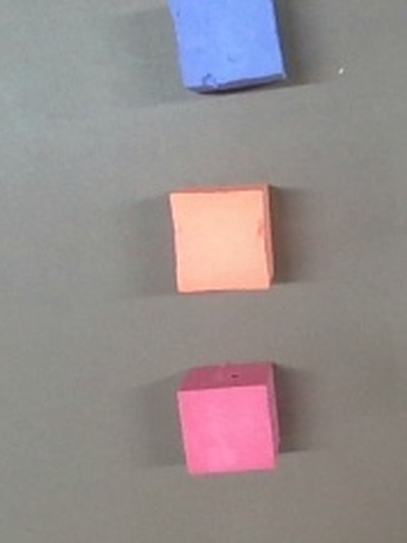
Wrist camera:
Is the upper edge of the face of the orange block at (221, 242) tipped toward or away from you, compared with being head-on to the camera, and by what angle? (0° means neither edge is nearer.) 4° toward me
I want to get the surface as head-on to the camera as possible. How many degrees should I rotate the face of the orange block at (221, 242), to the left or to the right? turn it 5° to the right
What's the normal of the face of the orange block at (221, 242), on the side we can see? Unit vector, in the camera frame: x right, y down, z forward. (-0.11, 0.11, -0.99)
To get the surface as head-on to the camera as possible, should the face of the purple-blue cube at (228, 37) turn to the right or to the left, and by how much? turn it 4° to the right
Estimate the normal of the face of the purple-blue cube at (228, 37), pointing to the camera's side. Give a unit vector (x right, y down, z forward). (-0.11, 0.15, -0.98)
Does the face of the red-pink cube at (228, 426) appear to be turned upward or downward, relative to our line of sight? downward
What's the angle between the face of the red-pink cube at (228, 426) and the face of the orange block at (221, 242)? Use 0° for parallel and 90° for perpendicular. 4°
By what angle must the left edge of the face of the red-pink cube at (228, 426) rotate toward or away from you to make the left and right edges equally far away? turn it 6° toward me
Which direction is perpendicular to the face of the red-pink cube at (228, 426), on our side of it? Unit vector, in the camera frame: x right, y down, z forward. (-0.13, 0.16, -0.98)
